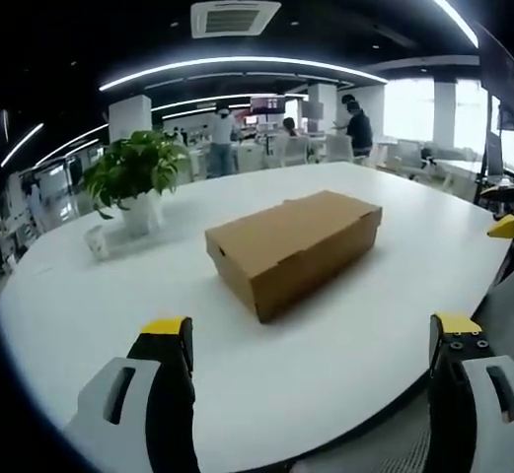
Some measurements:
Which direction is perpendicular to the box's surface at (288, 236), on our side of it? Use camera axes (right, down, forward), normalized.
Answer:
(-0.13, -0.86, -0.49)
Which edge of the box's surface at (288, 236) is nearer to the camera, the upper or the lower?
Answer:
lower
